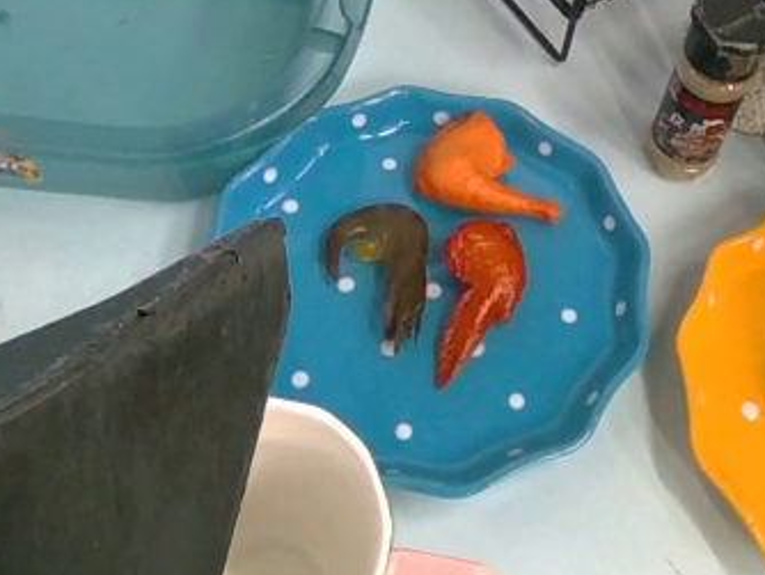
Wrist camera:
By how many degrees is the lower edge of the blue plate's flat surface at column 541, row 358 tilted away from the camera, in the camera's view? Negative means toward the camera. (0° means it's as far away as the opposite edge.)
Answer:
-22
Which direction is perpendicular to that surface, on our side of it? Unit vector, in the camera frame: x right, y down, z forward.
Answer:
[0.00, -0.43, -0.90]
